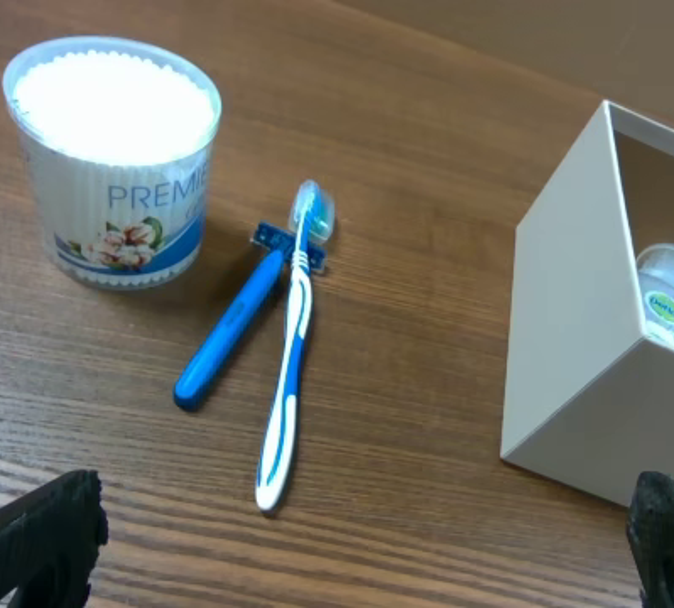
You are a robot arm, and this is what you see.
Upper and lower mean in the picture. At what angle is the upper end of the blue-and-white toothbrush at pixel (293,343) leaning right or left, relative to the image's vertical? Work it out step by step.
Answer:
Ends: upper (314,181); lower (271,513)
Result: 7° right.
